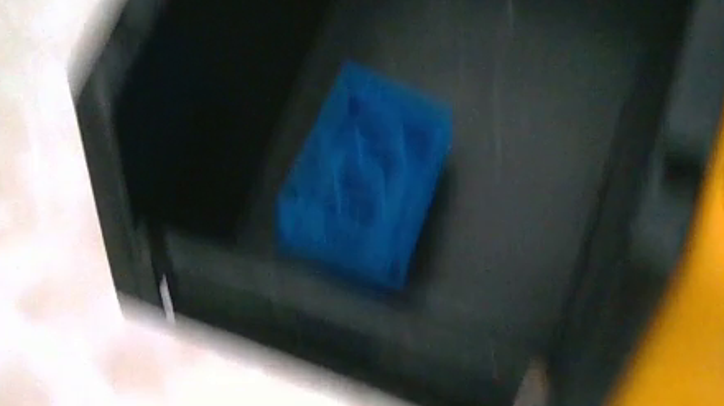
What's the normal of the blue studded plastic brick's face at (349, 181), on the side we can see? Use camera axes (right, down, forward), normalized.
(-0.15, -0.30, -0.94)
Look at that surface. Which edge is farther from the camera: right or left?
Left.
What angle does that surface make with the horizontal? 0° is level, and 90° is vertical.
2°.
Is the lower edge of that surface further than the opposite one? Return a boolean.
False
